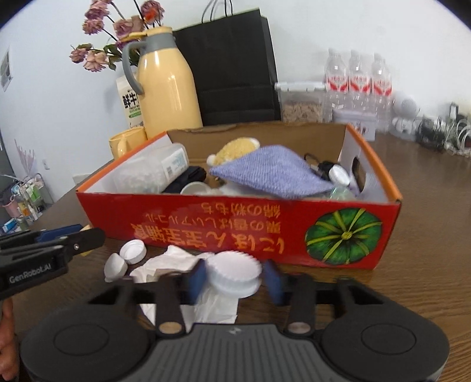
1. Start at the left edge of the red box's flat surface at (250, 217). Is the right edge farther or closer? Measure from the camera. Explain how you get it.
Normal (right, down, forward): [-0.27, 0.54, -0.80]
Result: closer
